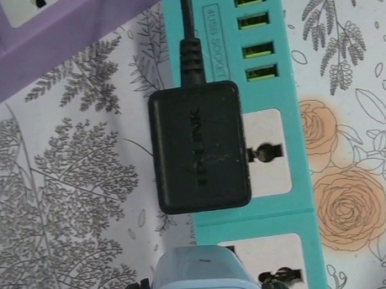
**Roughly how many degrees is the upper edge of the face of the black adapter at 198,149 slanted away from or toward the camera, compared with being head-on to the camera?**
Away by 6 deg.

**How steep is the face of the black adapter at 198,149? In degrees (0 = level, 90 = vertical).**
3 deg.

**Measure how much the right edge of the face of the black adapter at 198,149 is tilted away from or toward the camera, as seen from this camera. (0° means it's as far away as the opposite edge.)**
Toward by 7 deg.

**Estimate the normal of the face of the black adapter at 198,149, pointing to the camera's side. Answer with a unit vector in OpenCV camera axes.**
(-0.13, -0.12, -0.98)

